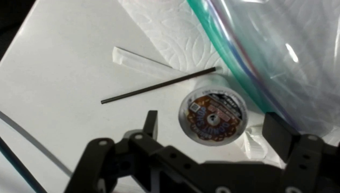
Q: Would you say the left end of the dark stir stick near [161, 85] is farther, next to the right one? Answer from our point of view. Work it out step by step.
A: Ends: left [101, 103]; right [220, 67]
Axis, right to left (right, down, forward): (-0.92, 0.25, 0.31)
Result: yep
